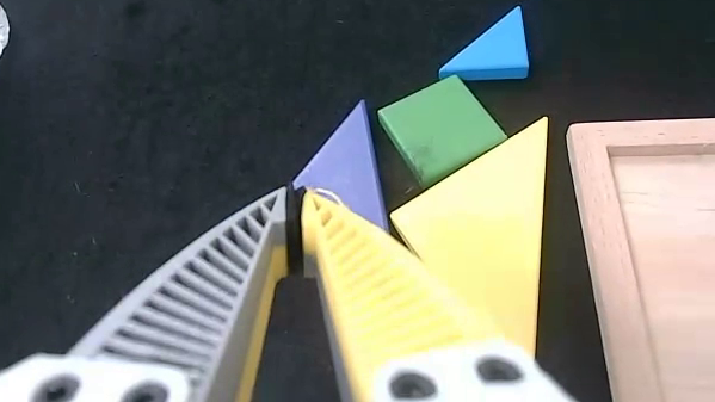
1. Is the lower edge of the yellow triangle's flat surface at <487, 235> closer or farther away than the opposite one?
closer
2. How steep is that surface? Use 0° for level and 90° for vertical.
2°
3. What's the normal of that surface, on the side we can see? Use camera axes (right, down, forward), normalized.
(-0.10, -0.40, -0.91)
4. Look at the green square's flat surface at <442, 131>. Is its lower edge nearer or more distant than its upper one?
nearer
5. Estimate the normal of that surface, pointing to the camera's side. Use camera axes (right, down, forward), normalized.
(-0.10, -0.39, -0.91)
